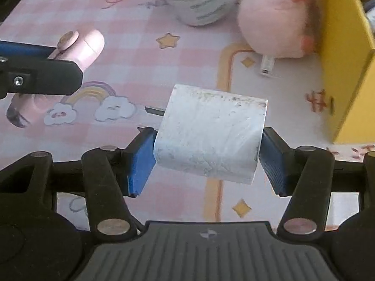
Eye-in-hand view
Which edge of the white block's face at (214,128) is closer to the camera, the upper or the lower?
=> Lower.
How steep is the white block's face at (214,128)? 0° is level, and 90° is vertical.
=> 10°.
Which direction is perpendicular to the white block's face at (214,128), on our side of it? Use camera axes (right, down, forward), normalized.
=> (-0.11, -0.33, -0.94)
